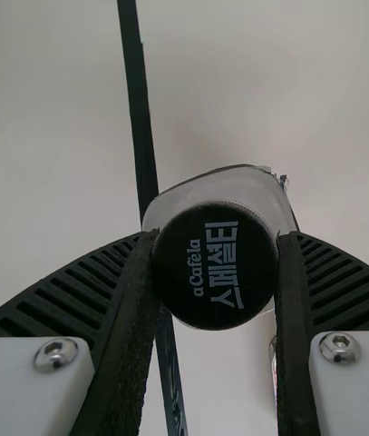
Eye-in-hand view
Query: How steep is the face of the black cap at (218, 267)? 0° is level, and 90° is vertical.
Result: 16 degrees.
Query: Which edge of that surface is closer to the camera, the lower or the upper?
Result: The upper edge.
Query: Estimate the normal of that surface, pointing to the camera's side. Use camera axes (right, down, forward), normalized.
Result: [-0.20, 0.19, -0.96]
